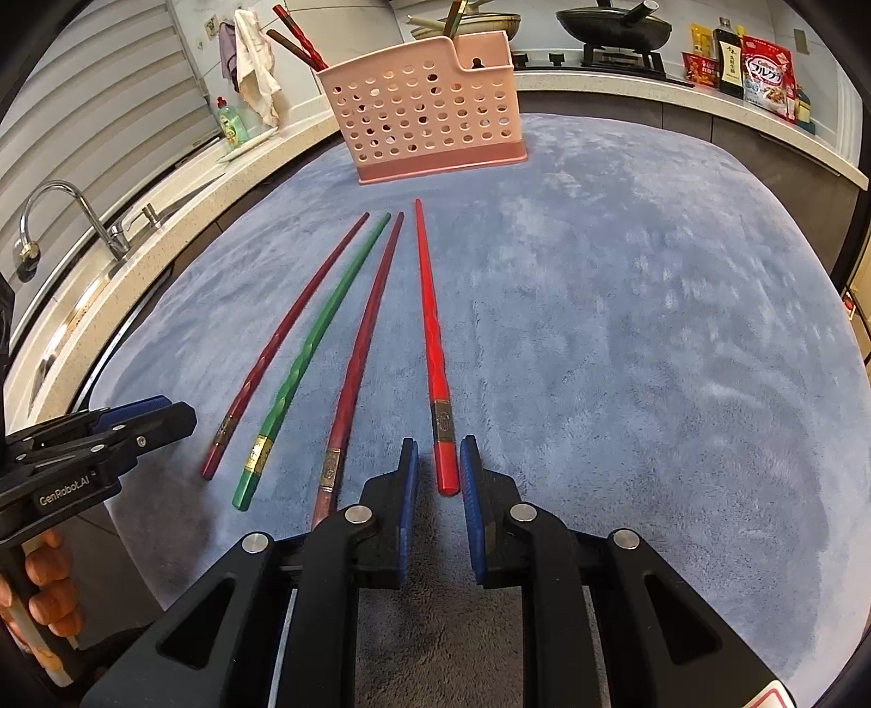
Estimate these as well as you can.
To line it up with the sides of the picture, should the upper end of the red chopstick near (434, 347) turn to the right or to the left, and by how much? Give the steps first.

Ends: upper (417, 199); lower (450, 495)
Result: turn it to the right by 6°

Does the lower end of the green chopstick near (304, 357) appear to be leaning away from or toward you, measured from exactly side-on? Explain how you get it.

Ends: lower (238, 509); upper (389, 213)
Axis, upper to lower (right, down, forward): [-0.23, 0.79, -0.57]
Result: toward me

